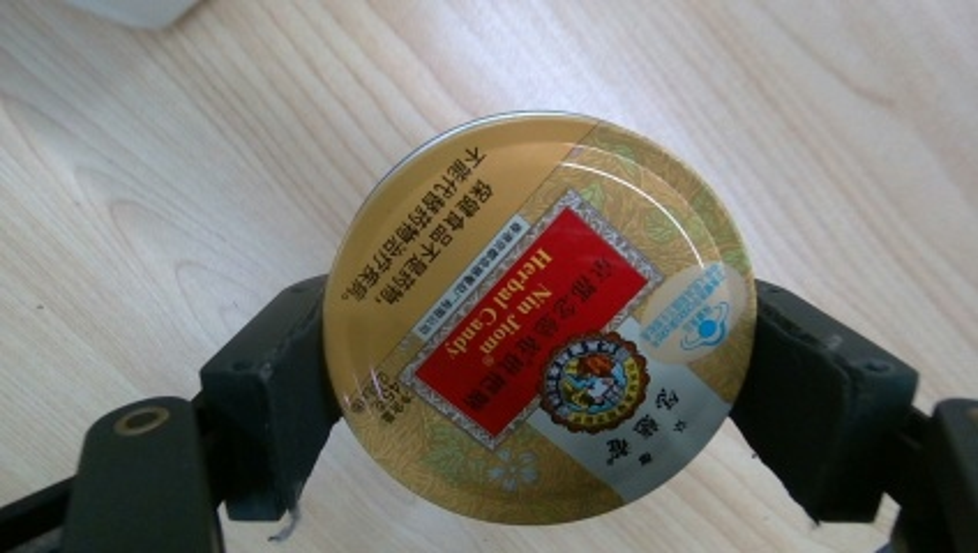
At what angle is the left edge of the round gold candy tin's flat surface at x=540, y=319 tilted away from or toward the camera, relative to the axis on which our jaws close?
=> Toward by 1°
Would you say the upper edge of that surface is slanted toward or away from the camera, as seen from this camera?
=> Toward
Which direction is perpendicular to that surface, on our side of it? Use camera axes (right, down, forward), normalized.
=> [0.02, 0.18, -0.98]
